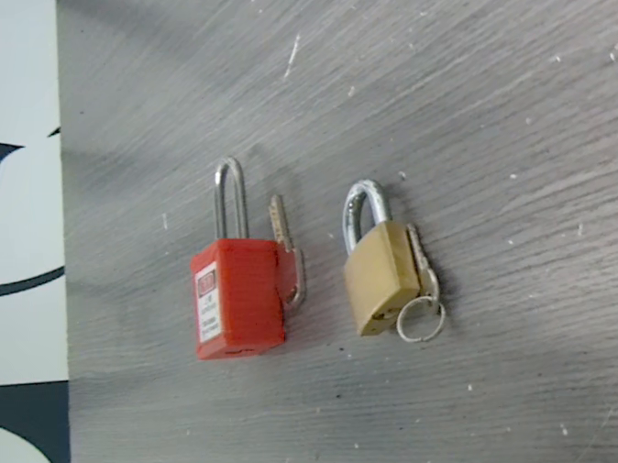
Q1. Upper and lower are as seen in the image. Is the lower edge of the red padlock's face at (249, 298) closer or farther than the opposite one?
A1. Closer.

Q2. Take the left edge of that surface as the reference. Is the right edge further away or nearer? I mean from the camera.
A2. Further away.

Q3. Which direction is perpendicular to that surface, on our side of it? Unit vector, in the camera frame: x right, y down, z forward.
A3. (0.22, -0.24, -0.95)

